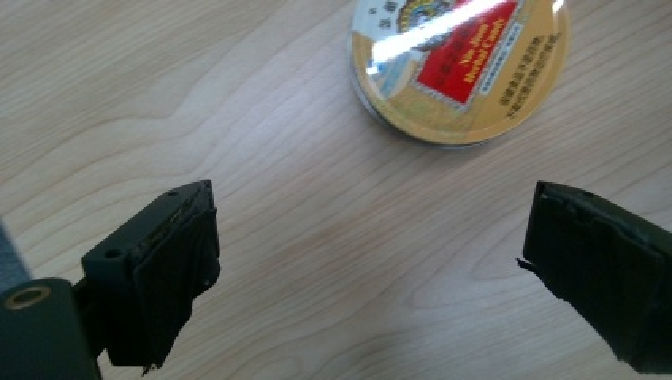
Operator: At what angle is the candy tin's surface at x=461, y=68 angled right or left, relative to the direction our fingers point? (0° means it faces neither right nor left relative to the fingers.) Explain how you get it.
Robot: Normal (right, down, forward): [-0.07, 0.08, -0.99]
Fingers: [0.00, -0.30, 0.95]
Result: 4 deg left.
